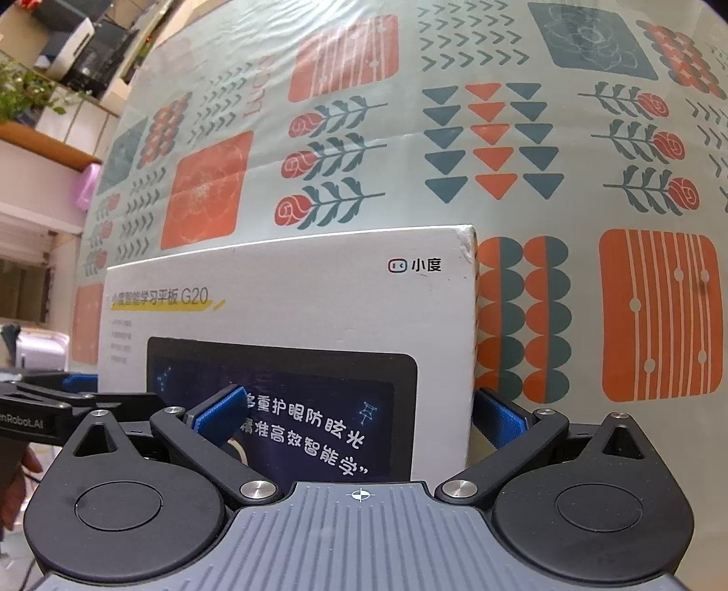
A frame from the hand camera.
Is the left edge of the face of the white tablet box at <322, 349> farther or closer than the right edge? Farther
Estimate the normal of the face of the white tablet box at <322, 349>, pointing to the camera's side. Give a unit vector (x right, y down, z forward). x=-0.35, y=-0.14, z=-0.92
